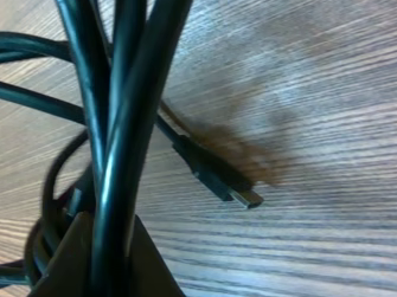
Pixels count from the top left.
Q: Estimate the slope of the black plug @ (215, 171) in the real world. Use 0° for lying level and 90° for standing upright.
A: 2°.
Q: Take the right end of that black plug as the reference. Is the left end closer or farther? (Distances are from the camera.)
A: Farther.
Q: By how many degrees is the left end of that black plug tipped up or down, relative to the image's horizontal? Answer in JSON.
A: {"direction": "up", "degrees": 40}
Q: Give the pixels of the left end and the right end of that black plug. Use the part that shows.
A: (176, 139) and (257, 207)
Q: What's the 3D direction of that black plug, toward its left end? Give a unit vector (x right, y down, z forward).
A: x=-0.73, y=-0.60, z=0.32
